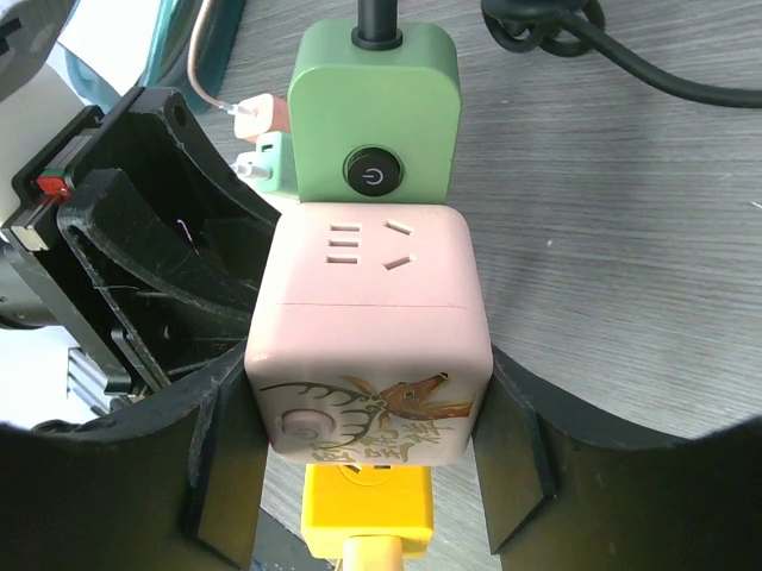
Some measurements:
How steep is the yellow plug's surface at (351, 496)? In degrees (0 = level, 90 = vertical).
50 degrees.
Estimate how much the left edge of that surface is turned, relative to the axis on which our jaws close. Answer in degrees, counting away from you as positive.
-1
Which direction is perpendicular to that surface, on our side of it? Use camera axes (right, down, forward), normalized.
(0.03, -0.48, -0.88)
